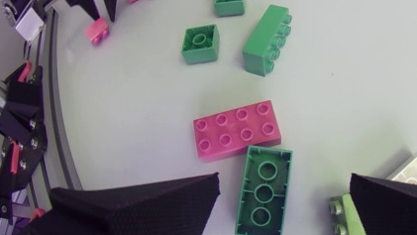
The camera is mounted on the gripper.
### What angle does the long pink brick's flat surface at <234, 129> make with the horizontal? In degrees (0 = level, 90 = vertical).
2°

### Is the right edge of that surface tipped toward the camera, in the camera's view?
yep

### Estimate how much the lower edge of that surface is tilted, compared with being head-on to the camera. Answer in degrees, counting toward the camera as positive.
21

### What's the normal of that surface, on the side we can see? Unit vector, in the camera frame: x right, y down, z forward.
[-0.28, -0.40, -0.87]

